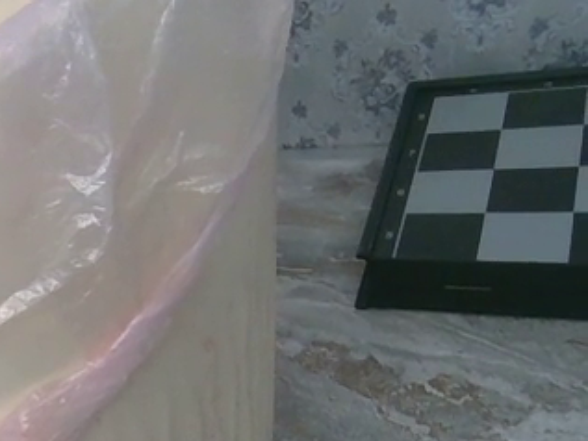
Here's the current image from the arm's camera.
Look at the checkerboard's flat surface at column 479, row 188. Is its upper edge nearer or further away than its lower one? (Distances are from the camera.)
Further away
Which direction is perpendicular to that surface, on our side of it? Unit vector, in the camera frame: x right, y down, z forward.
[-0.08, -0.78, -0.61]
